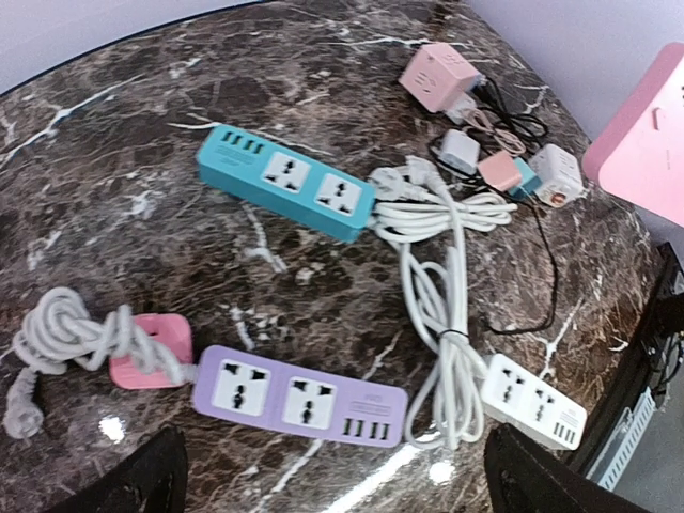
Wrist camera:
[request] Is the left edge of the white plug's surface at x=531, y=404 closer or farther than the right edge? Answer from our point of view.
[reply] closer
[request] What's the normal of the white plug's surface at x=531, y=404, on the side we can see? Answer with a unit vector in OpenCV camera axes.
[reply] x=0.28, y=-0.35, z=-0.89
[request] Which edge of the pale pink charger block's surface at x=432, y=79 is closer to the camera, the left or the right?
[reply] the right edge
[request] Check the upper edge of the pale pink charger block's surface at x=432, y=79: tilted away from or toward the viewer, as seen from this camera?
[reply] toward the viewer
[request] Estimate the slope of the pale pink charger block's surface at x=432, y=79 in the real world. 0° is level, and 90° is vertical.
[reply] 84 deg
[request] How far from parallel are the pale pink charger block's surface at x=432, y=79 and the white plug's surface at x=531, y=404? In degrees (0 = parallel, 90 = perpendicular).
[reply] 84 deg
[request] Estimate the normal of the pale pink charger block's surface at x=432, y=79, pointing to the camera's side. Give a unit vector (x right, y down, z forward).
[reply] x=-0.69, y=0.50, z=-0.53
